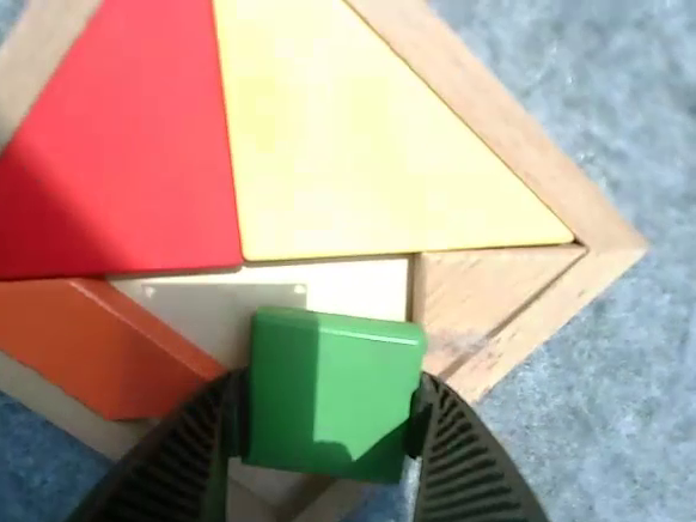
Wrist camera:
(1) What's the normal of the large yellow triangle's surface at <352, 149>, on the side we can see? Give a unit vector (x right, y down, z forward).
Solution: (0.06, 0.28, -0.96)
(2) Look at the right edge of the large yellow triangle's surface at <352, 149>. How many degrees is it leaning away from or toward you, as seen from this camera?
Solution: 4 degrees away from me.
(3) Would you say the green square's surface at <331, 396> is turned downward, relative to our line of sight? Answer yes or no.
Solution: Yes.
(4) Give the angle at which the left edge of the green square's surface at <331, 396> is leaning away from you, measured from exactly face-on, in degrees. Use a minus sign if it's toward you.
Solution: 3
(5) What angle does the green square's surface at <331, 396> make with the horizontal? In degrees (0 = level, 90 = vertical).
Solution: 7 degrees.
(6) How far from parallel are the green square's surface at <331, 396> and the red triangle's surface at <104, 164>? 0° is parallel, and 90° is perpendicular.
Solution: 5 degrees.
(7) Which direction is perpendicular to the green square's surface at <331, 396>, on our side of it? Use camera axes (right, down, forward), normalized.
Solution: (-0.02, 0.21, -0.98)
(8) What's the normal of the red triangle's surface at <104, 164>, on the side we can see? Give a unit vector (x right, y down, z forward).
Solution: (0.02, 0.28, -0.96)
